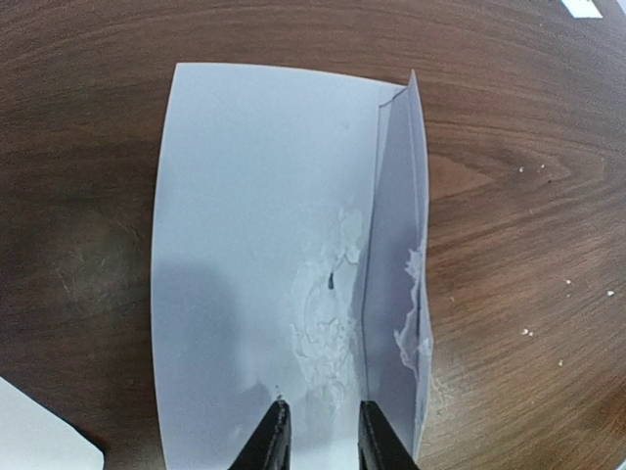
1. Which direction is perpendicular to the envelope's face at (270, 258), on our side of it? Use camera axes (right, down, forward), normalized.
(0.19, -0.14, -0.97)
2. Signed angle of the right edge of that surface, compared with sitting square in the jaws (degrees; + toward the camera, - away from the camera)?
-13
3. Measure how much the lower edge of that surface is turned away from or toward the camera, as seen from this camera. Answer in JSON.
{"direction": "toward", "degrees": 4}
